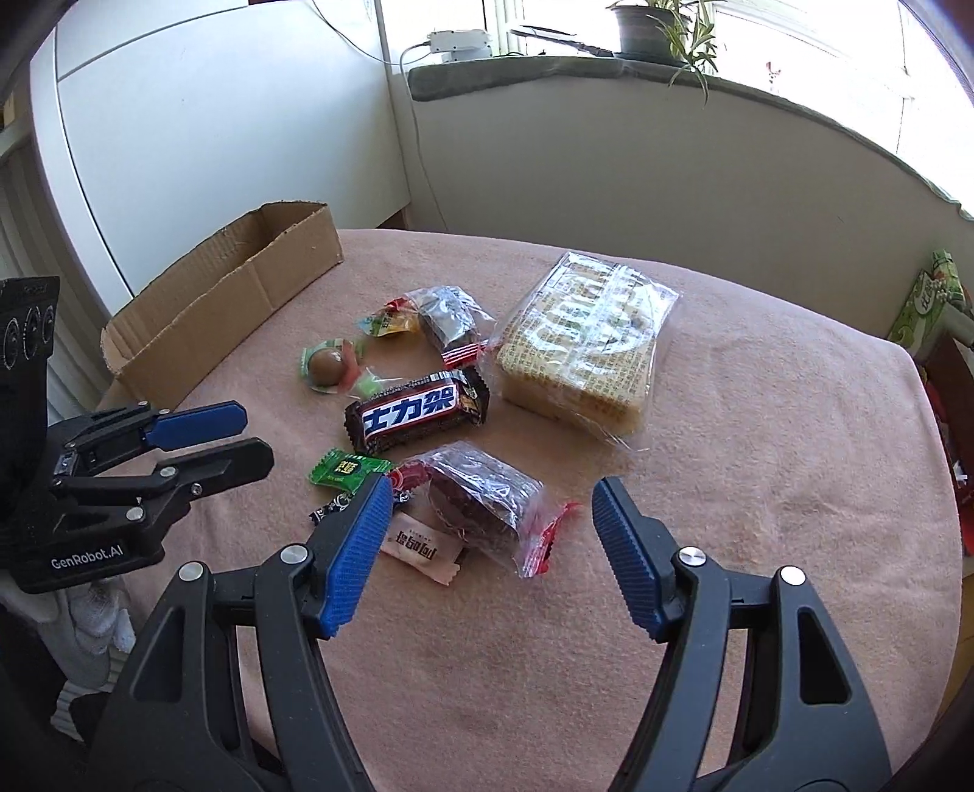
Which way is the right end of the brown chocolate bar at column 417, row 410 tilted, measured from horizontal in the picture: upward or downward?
upward

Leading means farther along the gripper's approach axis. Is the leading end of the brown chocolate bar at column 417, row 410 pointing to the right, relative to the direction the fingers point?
yes

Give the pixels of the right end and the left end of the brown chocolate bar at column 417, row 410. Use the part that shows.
column 485, row 383 and column 349, row 437

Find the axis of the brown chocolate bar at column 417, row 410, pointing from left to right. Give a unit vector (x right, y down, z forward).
[0.90, -0.36, 0.23]

